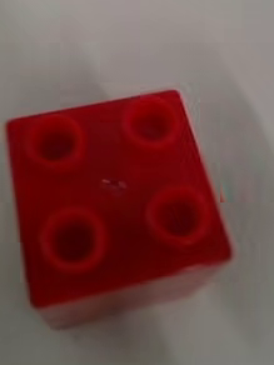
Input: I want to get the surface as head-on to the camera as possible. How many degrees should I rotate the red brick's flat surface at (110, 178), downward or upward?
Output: Turn it down by 18°
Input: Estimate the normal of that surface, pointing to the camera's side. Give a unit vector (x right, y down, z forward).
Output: [0.04, -0.30, -0.95]
